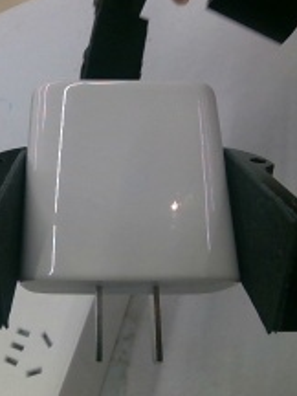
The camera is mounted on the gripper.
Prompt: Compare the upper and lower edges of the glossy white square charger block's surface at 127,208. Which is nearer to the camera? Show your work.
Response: Normal (right, down, forward): (0.15, -0.31, -0.94)
Result: Lower

